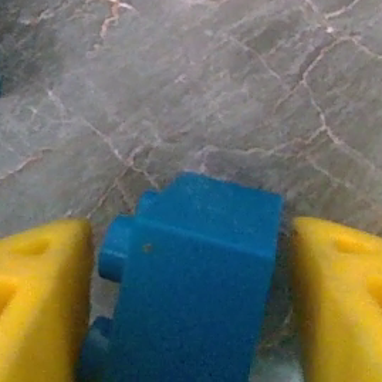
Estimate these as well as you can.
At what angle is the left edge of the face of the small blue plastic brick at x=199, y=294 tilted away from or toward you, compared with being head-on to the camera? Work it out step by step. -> Normal (right, down, forward): [-0.07, 0.29, -0.96]
Result: Away from me by 4 deg.
